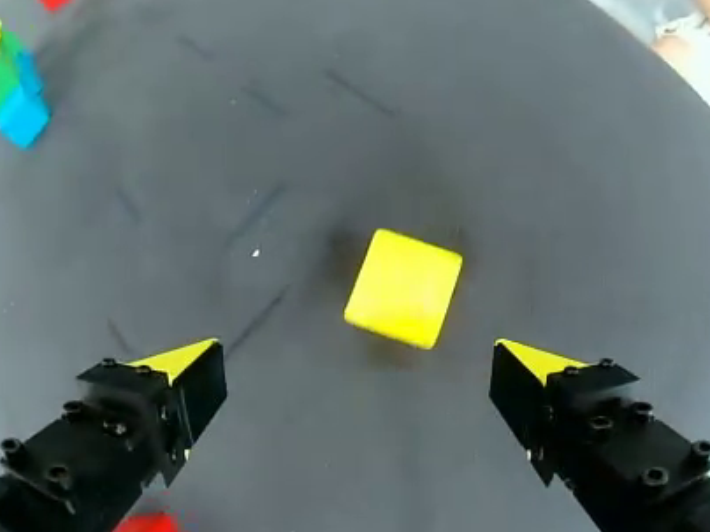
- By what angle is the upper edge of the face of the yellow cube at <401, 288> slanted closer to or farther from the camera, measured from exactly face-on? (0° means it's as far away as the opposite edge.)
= 5 deg farther from the camera
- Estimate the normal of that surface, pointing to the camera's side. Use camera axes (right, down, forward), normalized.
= [-0.09, -0.15, -0.98]
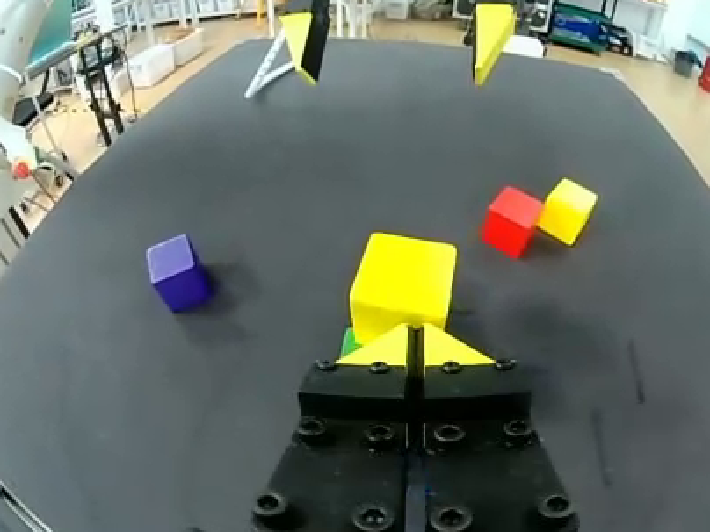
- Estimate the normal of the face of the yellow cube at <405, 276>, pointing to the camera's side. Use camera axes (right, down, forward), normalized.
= [-0.09, -0.58, -0.81]
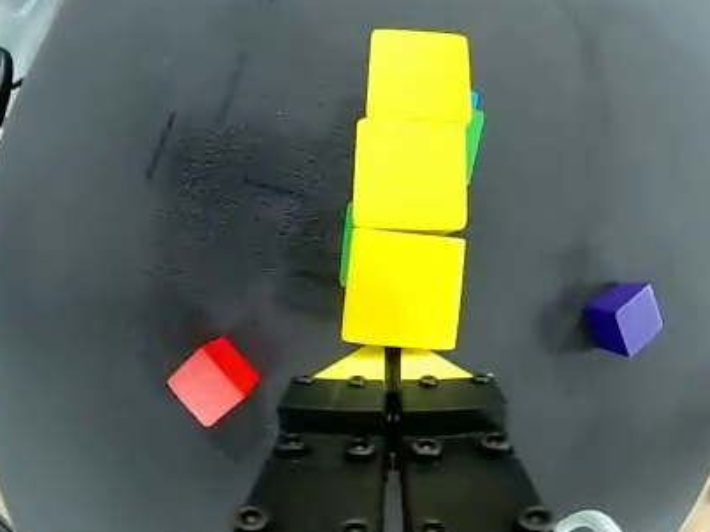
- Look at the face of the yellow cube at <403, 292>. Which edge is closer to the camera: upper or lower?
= the upper edge
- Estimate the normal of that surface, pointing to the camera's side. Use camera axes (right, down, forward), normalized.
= [-0.12, 0.09, -0.99]
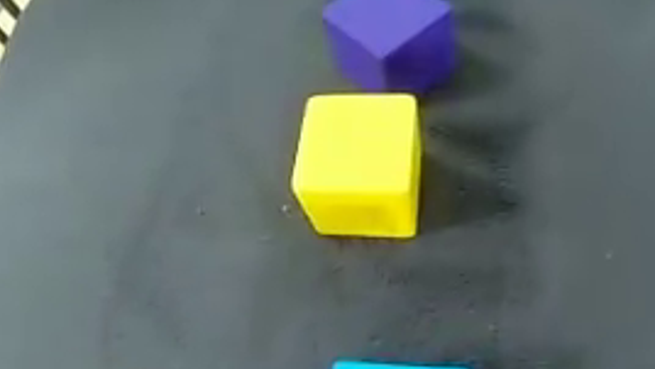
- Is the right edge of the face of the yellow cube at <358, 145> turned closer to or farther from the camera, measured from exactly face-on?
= closer to the camera
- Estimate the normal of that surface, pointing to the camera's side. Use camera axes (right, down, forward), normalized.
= [-0.21, -0.45, -0.87]
